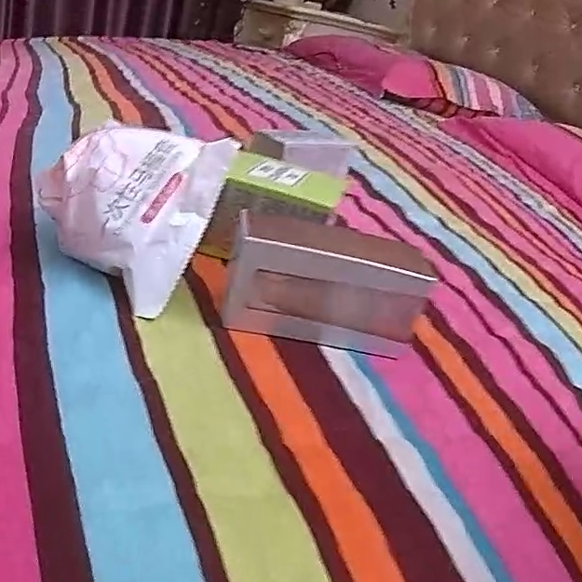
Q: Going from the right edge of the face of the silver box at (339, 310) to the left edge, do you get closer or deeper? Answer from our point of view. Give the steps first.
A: Normal (right, down, forward): x=0.12, y=0.53, z=-0.84
Result: Closer.
